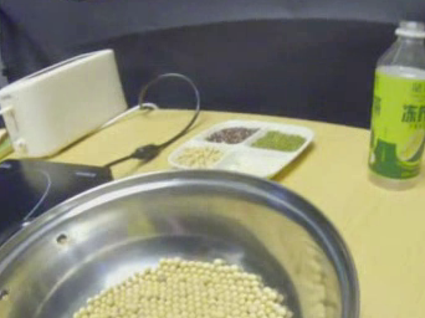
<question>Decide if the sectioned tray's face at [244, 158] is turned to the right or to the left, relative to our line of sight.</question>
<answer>left</answer>
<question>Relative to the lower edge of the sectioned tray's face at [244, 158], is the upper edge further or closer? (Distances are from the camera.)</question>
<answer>further</answer>
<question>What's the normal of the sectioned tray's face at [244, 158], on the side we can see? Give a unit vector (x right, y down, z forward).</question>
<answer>[-0.13, -0.88, -0.46]</answer>
